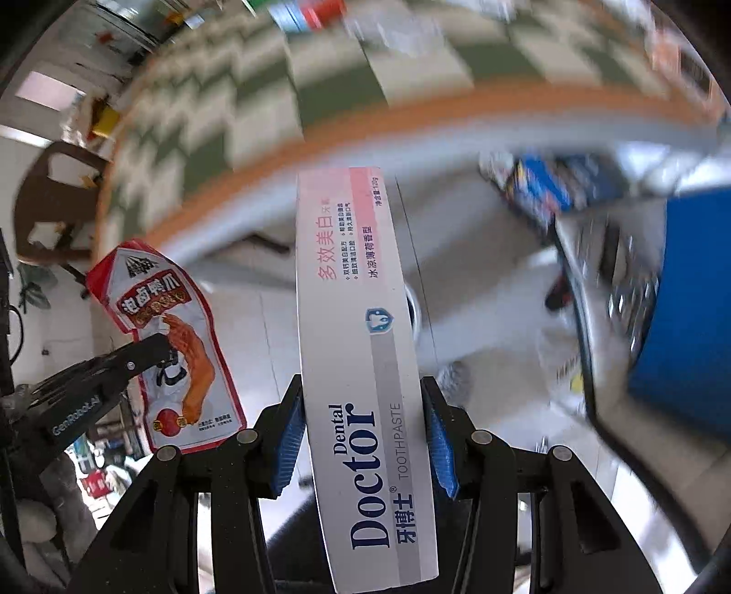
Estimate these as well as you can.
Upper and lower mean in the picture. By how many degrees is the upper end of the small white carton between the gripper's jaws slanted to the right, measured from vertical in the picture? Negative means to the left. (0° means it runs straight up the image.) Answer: -8
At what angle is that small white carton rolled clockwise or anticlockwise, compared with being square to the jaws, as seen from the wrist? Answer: 9° anticlockwise
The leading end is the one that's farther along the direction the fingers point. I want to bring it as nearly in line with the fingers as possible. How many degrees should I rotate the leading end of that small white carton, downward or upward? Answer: Turn it 59° down
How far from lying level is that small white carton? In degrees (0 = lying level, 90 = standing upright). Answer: 11°
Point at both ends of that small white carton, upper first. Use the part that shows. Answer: (336, 166) and (393, 589)
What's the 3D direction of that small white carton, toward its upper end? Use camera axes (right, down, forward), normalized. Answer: x=-0.13, y=-0.94, z=0.32
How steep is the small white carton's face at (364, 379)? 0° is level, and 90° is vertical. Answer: 22°
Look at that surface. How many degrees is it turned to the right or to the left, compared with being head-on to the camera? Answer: 2° right
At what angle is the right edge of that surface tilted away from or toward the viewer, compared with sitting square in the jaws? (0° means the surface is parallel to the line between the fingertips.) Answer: 1° away
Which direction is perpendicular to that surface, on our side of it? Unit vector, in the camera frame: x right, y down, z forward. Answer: x=0.03, y=-0.33, z=-0.94
